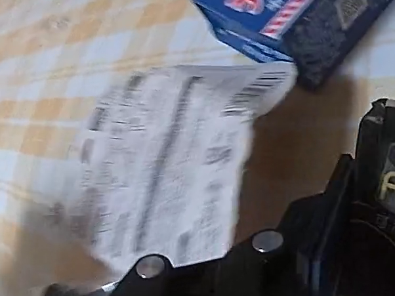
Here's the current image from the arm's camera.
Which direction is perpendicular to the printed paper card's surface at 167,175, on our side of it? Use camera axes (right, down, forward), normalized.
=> [-0.77, -0.42, -0.49]
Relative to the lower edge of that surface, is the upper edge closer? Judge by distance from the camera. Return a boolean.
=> false
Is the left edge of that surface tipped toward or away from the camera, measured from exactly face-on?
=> away
